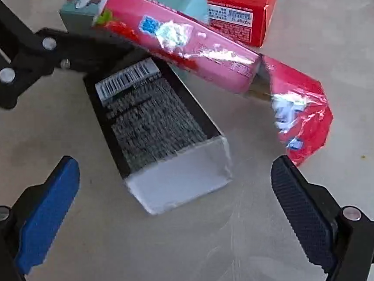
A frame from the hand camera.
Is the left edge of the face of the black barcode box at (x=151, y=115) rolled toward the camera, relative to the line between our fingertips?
no
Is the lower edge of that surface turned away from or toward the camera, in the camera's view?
toward
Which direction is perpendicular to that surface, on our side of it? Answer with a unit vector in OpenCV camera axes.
[-0.11, -0.46, -0.88]
